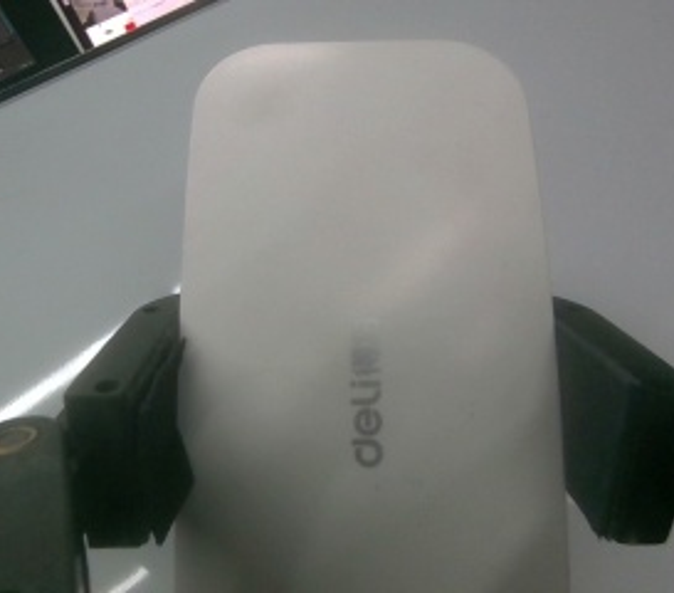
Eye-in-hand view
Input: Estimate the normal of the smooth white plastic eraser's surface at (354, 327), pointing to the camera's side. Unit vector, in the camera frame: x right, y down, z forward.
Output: x=0.01, y=-0.19, z=-0.98
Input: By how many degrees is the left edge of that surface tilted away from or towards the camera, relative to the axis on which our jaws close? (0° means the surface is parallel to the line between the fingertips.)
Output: 2° away from the camera
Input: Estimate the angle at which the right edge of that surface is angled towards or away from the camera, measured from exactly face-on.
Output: 3° away from the camera
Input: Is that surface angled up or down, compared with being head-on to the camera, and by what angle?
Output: 8° up
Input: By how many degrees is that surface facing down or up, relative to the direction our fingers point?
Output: 29° up
